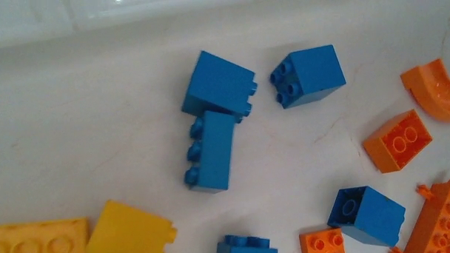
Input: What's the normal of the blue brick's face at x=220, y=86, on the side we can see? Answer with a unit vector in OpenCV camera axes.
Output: [0.27, -0.28, -0.92]
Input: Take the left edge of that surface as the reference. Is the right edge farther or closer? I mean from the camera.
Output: Farther.
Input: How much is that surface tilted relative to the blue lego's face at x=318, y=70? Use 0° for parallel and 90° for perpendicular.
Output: 0°.
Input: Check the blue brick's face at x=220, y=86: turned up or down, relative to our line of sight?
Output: Up.
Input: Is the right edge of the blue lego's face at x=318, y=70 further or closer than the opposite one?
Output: Further.
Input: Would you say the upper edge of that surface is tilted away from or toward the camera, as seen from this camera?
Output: Away.
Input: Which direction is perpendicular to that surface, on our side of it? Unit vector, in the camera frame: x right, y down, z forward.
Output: [0.27, -0.29, -0.92]
